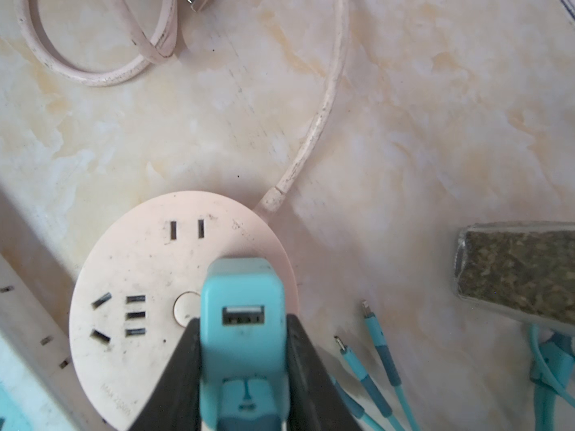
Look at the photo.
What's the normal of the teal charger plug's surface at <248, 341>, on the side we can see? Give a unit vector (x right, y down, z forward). (0.19, -0.04, -0.98)
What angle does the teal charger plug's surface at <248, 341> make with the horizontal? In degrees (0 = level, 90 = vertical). 4°
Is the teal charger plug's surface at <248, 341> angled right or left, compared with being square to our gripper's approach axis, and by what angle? right by 1°
